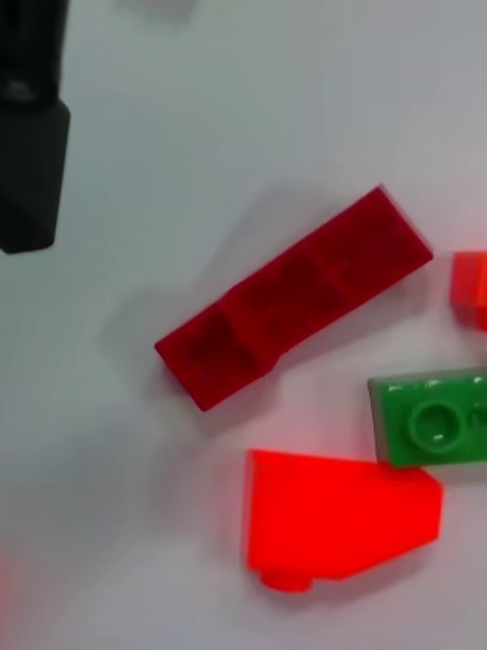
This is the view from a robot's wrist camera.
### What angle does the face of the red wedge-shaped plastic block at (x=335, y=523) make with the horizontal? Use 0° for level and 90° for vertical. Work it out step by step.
Normal (right, down, forward): (0.08, 0.06, -0.99)
Up: (0.08, 0.06, -1.00)
Result: 0°.

